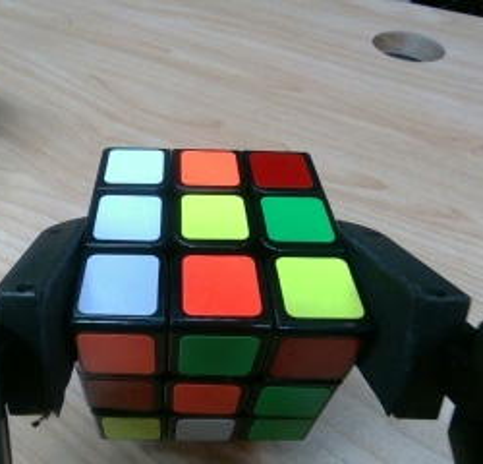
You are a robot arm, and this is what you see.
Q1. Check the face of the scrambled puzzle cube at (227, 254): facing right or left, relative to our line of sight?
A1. right

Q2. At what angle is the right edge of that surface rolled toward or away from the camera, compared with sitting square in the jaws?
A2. 0 deg

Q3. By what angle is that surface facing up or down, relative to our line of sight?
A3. up by 41 deg

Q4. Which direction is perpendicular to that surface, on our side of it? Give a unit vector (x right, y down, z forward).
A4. x=0.14, y=-0.68, z=-0.72

